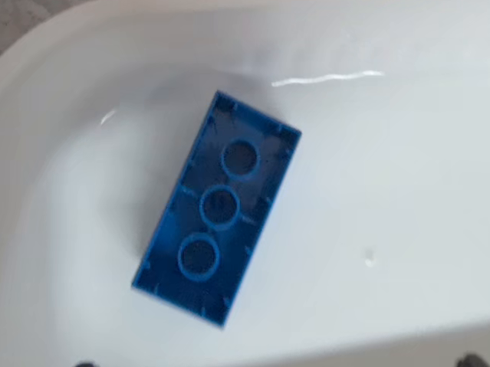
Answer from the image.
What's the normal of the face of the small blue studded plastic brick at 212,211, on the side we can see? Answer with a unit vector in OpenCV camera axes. x=0.09, y=0.01, z=-1.00
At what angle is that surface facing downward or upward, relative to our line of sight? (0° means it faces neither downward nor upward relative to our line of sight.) downward by 4 deg
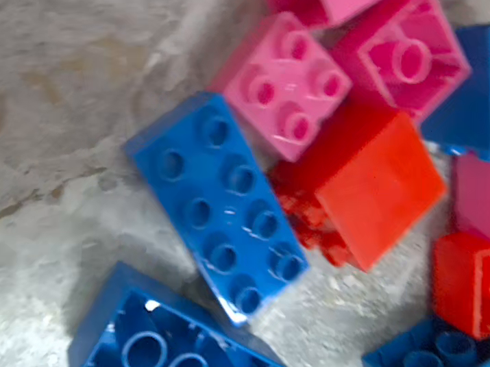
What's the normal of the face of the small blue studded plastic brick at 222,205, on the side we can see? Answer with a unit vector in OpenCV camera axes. x=0.42, y=0.20, z=-0.88
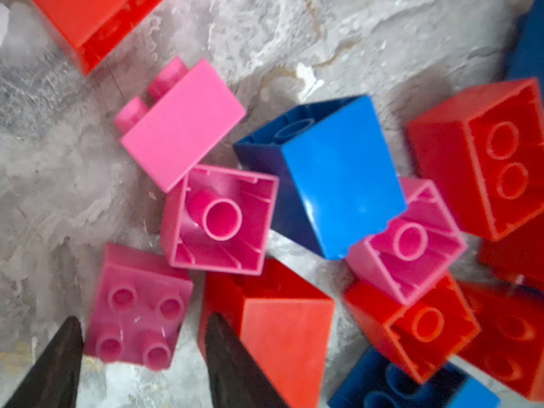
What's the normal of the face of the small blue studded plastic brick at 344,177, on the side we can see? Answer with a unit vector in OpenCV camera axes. x=0.52, y=0.21, z=-0.83
